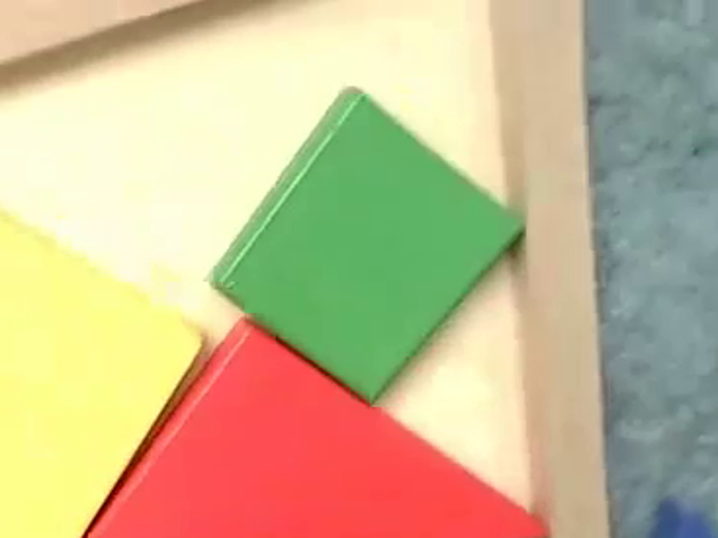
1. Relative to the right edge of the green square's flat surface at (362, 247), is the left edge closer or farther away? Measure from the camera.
Closer.
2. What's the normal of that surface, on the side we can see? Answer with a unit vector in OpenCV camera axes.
[0.21, 0.16, -0.96]
